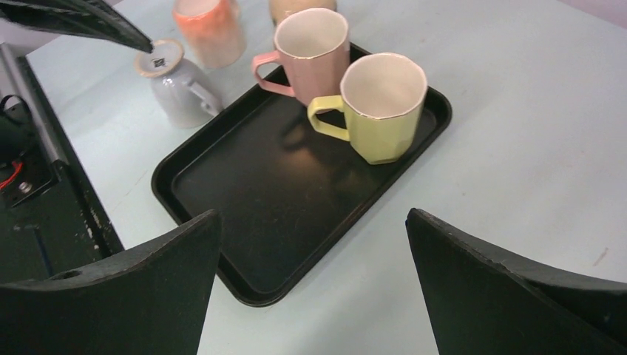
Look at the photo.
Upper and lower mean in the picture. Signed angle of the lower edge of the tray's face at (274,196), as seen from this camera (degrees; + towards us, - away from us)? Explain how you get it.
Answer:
Normal (right, down, forward): [-0.14, -0.45, -0.88]
Result: 25
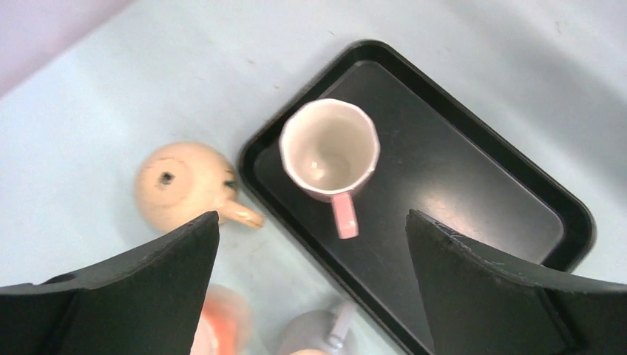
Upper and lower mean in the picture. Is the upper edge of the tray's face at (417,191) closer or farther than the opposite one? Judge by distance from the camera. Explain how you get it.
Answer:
Normal (right, down, forward): [-0.08, -0.21, -0.97]
Result: farther
